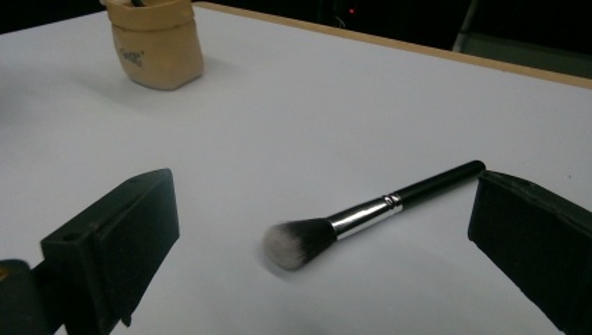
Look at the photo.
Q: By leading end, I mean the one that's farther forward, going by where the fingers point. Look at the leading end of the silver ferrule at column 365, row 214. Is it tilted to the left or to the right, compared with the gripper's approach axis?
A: To the right
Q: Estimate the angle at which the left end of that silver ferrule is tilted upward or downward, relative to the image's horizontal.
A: Downward by 23°
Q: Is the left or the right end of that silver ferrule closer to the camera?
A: The left end
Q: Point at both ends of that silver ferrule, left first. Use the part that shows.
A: column 332, row 229 and column 401, row 199
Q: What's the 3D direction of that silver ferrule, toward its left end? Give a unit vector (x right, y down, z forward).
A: [-0.89, 0.29, -0.37]
